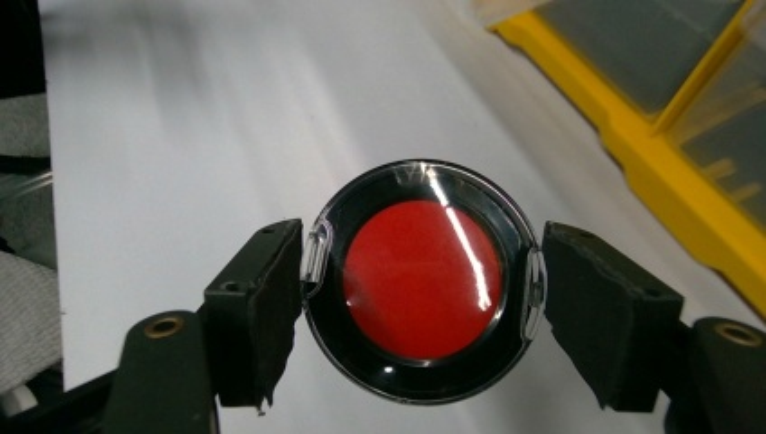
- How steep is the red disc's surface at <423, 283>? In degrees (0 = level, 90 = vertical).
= 21°.
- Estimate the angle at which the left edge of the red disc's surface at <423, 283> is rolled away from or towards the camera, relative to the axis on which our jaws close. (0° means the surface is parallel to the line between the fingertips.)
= Away by 5°.
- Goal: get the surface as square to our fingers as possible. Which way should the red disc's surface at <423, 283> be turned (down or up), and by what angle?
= Turn it down by 23°.
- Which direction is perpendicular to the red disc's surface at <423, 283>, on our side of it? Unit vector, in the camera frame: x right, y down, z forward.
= [-0.09, -0.10, -0.99]
